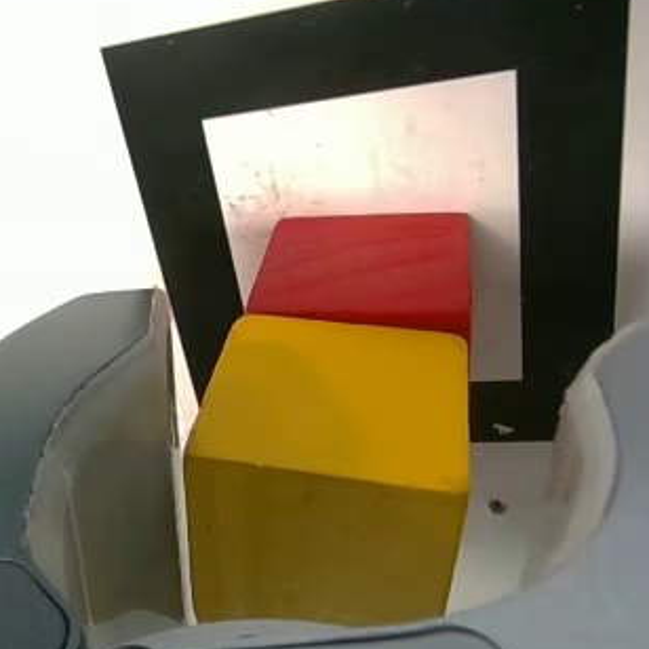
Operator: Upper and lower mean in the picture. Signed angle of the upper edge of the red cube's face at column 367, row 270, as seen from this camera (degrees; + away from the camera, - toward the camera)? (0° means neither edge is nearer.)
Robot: 59
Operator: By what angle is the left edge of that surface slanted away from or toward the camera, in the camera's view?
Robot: 4 deg away
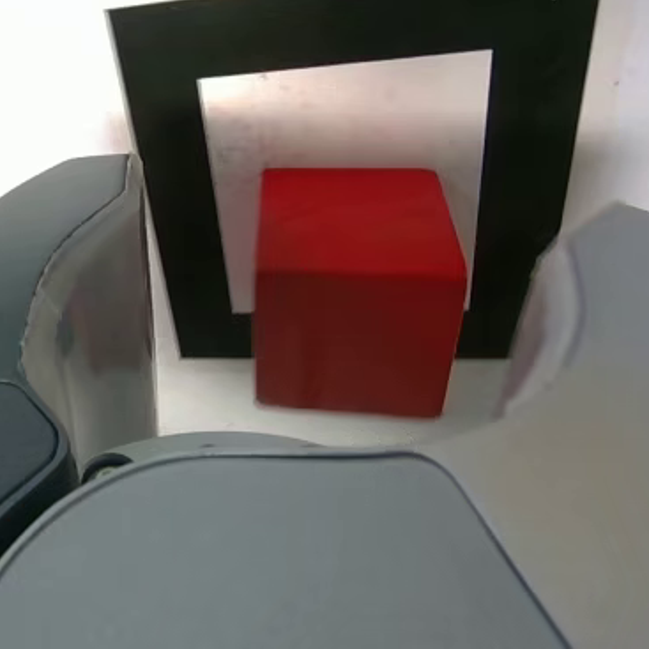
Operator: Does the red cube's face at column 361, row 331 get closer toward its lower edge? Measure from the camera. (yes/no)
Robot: No
